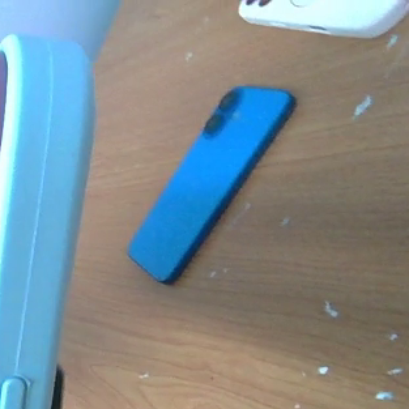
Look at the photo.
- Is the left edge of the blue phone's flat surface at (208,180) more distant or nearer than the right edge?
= more distant
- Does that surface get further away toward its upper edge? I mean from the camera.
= yes
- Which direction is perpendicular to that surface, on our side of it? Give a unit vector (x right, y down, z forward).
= (-0.67, -0.44, -0.59)
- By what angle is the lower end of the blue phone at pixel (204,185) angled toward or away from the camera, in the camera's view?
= 3° toward
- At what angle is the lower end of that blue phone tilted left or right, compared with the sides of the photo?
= 34° left
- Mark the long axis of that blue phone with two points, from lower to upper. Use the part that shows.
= (145,272) and (272,84)
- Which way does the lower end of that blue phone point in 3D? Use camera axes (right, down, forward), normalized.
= (-0.53, 0.85, -0.02)
